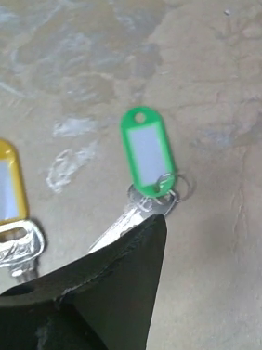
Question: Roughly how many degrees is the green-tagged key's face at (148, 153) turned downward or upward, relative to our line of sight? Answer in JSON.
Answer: {"direction": "up", "degrees": 5}

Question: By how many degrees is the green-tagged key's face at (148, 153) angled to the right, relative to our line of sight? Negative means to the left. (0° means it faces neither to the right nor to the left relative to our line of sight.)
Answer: -8

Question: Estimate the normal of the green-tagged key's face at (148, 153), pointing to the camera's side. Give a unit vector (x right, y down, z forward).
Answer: [-0.18, -0.02, -0.98]

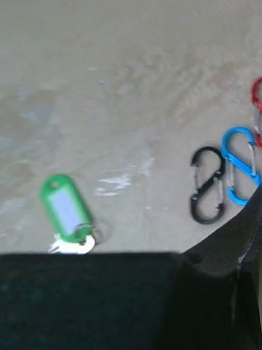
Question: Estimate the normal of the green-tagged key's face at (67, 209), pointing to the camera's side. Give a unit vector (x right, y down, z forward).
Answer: [-0.47, -0.03, -0.88]

